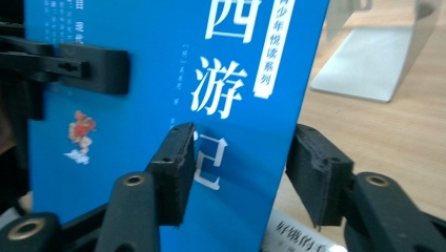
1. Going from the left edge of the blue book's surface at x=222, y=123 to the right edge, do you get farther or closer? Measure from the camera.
Closer.
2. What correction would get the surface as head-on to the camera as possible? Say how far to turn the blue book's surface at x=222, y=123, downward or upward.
Turn it 7° up.
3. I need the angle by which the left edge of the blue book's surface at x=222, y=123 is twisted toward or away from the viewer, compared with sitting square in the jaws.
20° away.
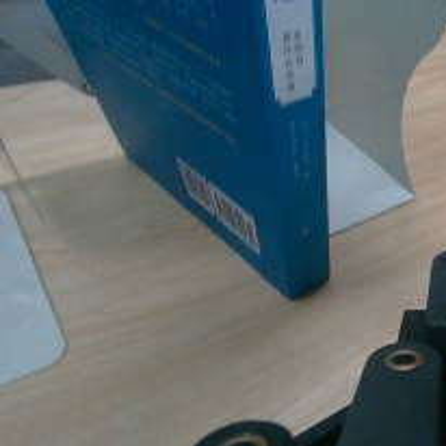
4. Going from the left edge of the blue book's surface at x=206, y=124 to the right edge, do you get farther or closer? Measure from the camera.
Closer.
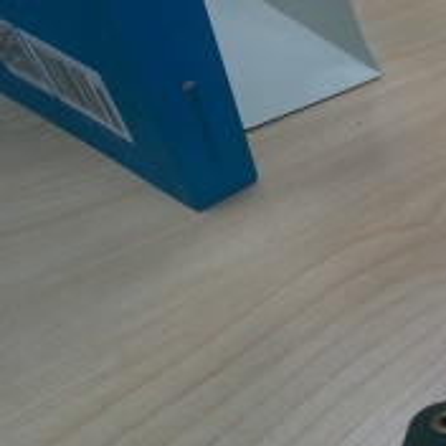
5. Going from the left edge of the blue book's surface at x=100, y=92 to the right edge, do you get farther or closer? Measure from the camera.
Closer.
